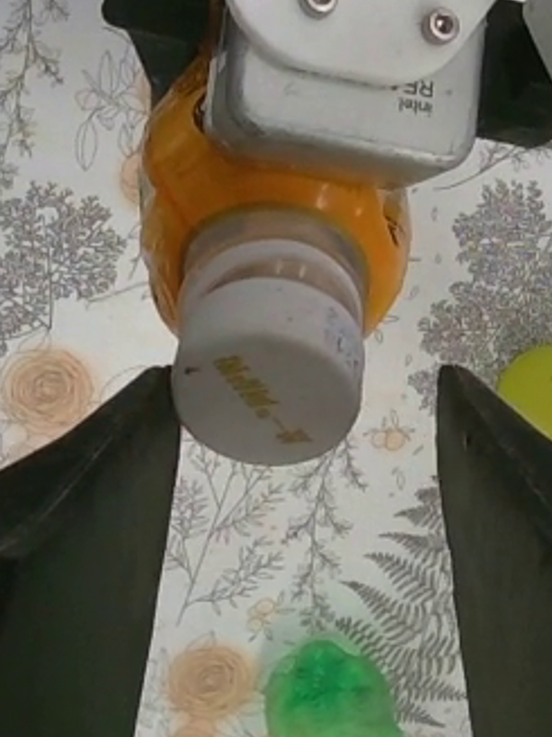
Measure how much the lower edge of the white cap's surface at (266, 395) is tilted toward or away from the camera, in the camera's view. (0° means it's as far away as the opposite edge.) Away by 44 deg.
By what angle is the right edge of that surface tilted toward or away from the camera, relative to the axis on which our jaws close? Toward by 3 deg.
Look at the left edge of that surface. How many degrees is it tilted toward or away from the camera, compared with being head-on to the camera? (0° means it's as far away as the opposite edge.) Away by 8 deg.
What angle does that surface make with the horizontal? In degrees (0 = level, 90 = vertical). 27 deg.
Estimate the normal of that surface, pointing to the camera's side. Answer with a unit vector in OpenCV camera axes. [-0.09, 0.66, -0.74]
